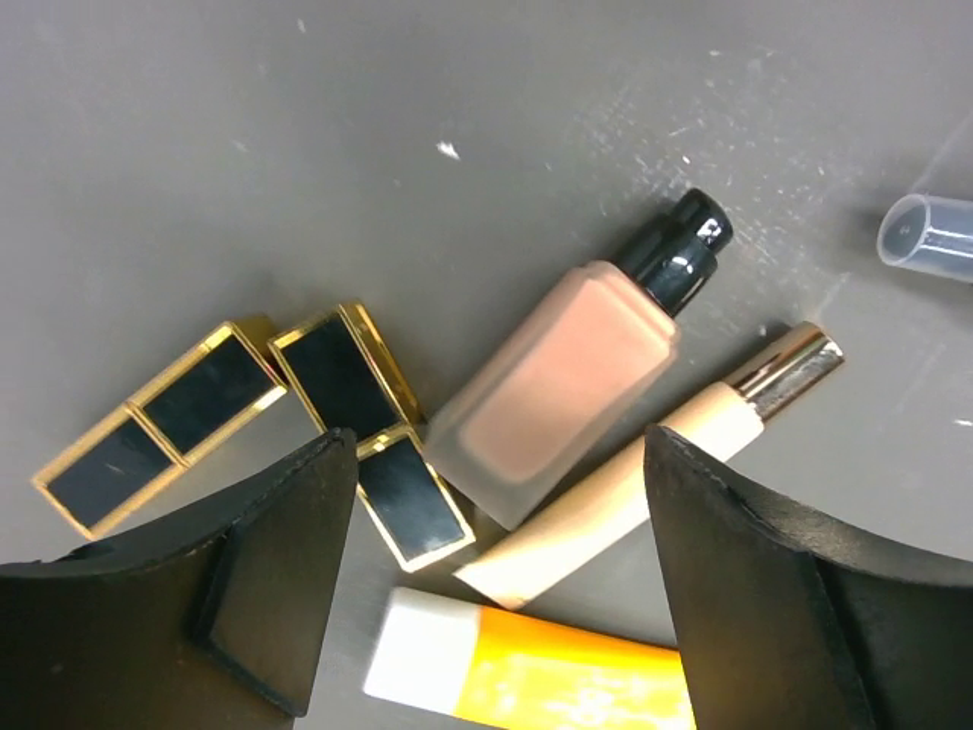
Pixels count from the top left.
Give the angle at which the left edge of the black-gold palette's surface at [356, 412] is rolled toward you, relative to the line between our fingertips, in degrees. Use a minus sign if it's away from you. 2
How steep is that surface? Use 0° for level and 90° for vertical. 1 degree
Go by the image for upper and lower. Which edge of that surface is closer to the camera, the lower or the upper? The upper edge
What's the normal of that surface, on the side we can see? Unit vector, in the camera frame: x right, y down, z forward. x=0.00, y=0.18, z=-0.98
